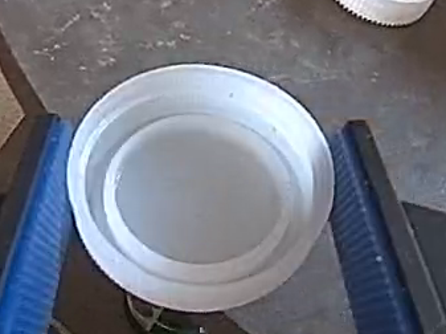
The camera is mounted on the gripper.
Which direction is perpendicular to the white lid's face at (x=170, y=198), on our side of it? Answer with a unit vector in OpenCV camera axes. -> x=0.13, y=-0.28, z=-0.95
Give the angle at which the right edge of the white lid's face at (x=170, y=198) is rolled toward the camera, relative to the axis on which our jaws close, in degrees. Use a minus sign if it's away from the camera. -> -5
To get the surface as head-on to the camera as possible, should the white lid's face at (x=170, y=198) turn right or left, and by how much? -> Turn it left by 4 degrees.
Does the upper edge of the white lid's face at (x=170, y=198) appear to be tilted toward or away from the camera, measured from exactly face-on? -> Away.
